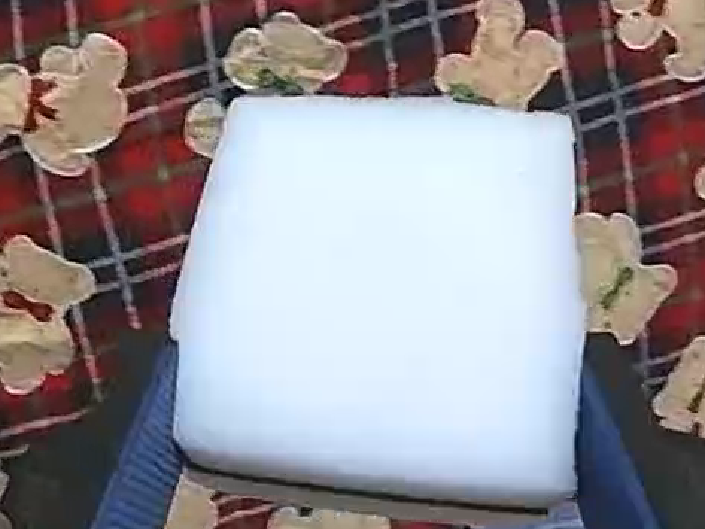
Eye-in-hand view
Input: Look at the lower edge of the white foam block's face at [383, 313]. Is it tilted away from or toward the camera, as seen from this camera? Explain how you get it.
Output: Normal (right, down, forward): (-0.11, -0.47, -0.87)
Result: Toward the camera
